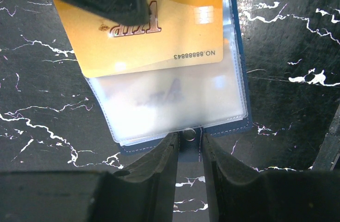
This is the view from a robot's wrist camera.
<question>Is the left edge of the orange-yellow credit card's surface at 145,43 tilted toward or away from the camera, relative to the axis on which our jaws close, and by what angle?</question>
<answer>toward by 4°</answer>
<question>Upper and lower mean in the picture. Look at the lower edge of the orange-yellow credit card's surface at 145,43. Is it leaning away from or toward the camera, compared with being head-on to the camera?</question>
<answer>away</answer>
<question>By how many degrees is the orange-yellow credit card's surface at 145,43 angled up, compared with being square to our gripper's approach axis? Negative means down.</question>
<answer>17</answer>
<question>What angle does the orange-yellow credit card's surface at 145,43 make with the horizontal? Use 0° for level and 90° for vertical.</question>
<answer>9°</answer>
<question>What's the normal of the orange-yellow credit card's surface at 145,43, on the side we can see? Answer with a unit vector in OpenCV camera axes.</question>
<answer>x=-0.02, y=0.54, z=-0.84</answer>
